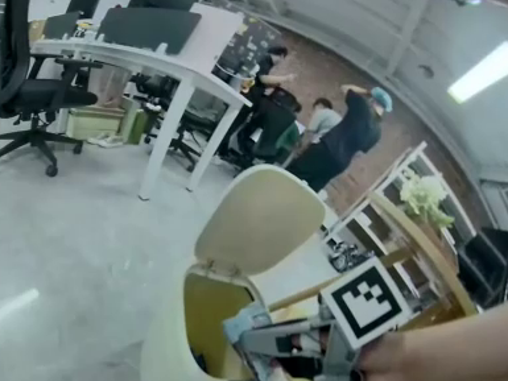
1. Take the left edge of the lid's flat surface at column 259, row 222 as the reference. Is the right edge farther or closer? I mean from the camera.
Farther.
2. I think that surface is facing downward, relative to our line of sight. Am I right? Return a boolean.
True
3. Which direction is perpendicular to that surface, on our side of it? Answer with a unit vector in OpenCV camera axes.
[0.17, 0.56, -0.81]
